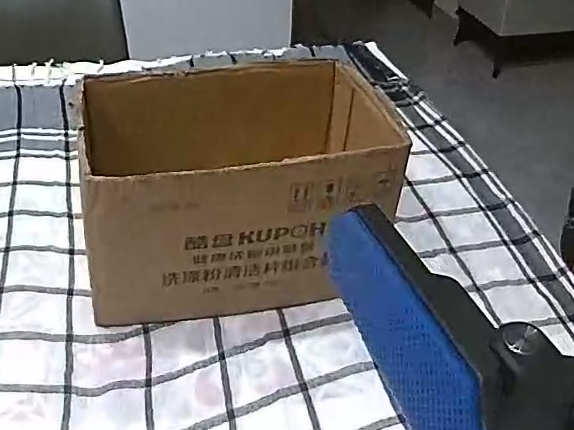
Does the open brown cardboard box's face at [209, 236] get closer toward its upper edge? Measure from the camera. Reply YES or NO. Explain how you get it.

Normal (right, down, forward): [0.27, 0.65, -0.71]
Result: YES

